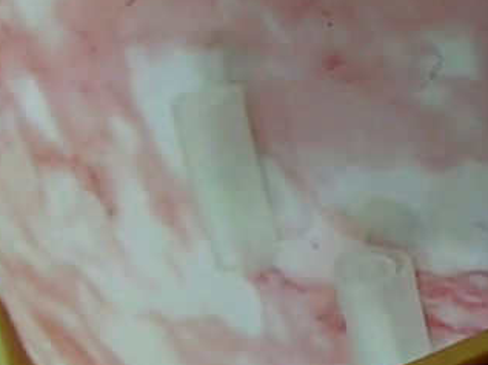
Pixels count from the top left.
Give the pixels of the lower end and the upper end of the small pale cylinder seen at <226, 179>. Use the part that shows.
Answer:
<253, 271> and <204, 85>
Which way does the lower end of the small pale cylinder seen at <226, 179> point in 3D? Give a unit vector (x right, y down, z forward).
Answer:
(0.22, 0.91, 0.36)
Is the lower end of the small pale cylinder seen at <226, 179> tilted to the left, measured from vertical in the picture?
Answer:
no
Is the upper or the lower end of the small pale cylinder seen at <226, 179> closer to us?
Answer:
upper
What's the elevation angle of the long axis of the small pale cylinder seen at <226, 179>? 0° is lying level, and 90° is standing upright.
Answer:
1 deg
